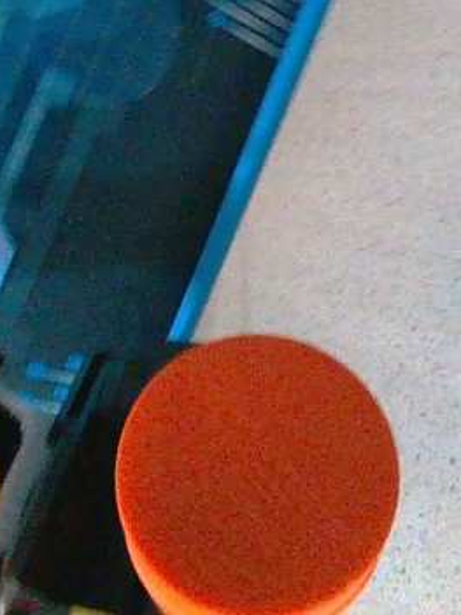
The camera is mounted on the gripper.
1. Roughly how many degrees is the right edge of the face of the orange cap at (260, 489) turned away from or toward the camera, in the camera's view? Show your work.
Normal (right, down, forward): x=-0.01, y=-0.49, z=-0.87
Result: away by 2°
